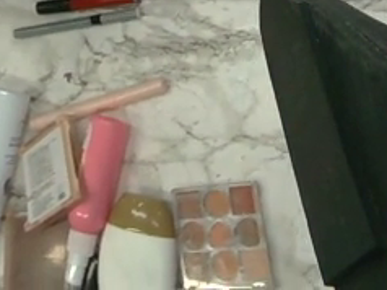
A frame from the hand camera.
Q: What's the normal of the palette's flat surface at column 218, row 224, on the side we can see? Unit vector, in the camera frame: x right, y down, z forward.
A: [-0.35, -0.02, -0.94]
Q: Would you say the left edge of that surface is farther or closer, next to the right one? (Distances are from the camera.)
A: farther
